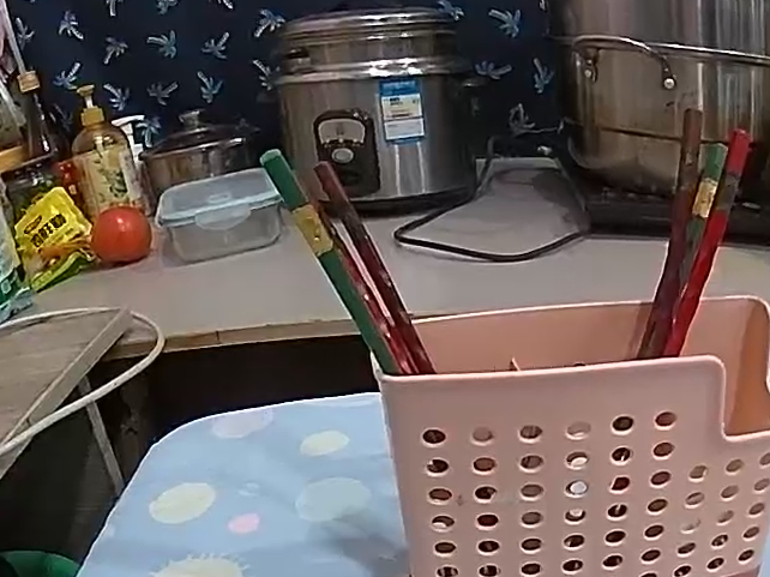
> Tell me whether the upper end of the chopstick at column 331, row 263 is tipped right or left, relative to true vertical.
Left.
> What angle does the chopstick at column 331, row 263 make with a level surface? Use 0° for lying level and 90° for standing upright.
71 degrees.
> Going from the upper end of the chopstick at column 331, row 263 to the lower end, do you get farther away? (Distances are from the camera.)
Yes.
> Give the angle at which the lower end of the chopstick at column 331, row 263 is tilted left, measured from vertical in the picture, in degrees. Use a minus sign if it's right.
-30
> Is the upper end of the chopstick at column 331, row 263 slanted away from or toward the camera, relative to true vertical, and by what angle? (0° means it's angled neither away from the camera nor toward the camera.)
10 degrees toward.
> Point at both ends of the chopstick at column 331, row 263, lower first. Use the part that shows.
column 393, row 376 and column 266, row 151
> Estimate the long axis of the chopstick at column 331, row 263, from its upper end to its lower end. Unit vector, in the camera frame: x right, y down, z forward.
(0.38, 0.78, 0.49)
